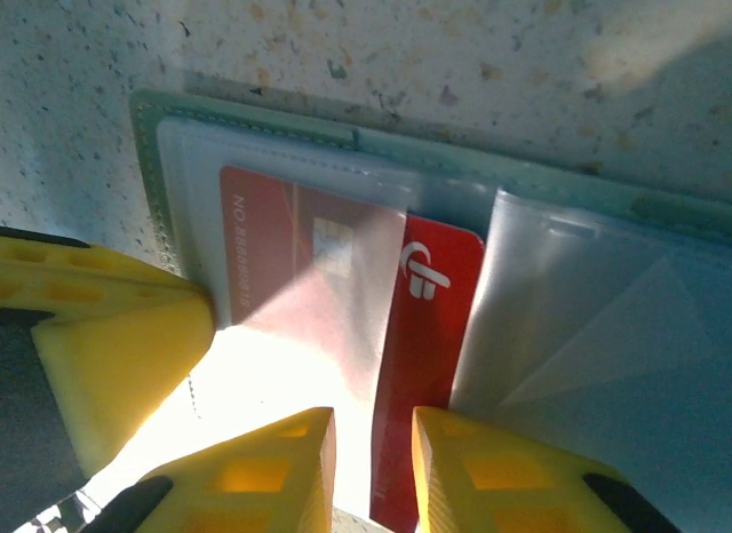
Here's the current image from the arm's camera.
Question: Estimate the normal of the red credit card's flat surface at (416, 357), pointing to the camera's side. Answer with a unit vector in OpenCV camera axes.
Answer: [-0.52, 0.40, -0.76]

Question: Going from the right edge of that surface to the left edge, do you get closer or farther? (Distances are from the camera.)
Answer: farther

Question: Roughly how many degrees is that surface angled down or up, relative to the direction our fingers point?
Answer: 0°

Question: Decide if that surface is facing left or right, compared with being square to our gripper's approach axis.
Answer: left

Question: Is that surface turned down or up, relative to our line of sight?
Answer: down

